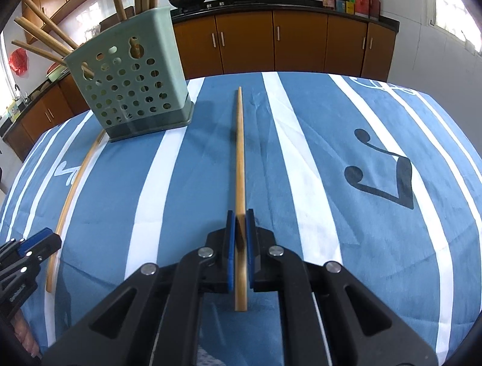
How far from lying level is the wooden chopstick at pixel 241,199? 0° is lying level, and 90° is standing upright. 1 degree
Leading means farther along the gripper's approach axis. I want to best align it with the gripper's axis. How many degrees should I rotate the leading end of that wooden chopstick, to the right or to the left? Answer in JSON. {"turn": "right", "degrees": 1}
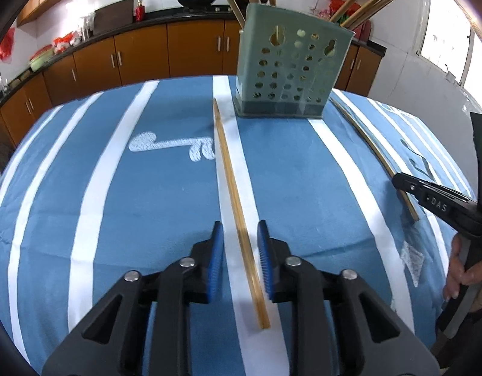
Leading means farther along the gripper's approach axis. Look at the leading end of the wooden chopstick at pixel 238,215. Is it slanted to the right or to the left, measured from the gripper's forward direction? Left
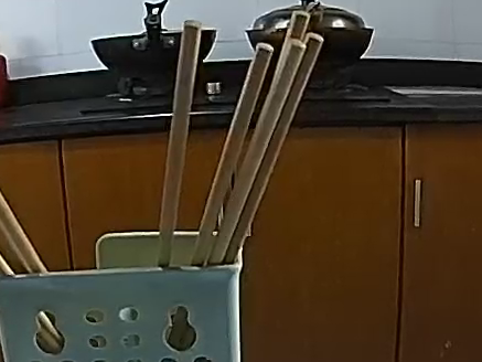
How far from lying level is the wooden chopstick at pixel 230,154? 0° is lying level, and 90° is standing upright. 62 degrees
